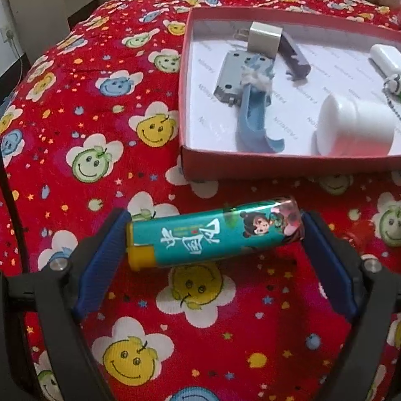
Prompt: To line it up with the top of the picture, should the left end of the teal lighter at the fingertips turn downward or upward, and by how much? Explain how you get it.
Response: Ends: left [126, 248]; right [301, 216]
Result: Turn it up by 10 degrees

